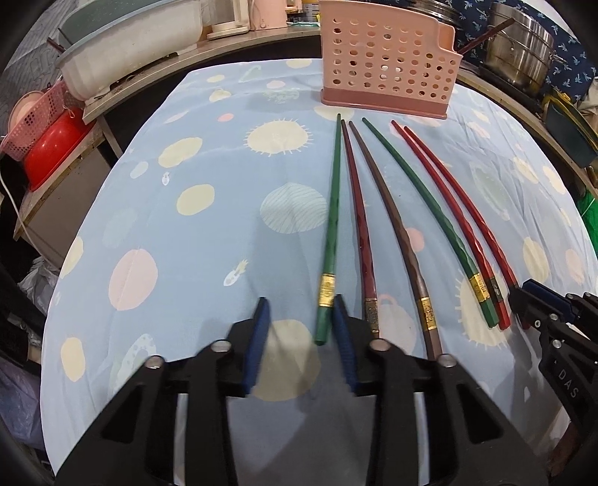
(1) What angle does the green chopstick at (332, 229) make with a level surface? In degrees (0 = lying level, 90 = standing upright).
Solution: 1°
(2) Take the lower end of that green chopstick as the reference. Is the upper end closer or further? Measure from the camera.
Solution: Further
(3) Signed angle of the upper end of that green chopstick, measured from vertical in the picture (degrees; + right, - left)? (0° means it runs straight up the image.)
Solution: 5
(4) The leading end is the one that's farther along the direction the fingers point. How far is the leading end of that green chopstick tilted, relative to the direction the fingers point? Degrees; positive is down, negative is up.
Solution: -43
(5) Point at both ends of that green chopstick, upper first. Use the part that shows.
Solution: (338, 113) and (320, 345)
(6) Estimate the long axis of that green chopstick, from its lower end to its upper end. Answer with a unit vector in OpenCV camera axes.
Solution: (0.15, -0.84, 0.52)
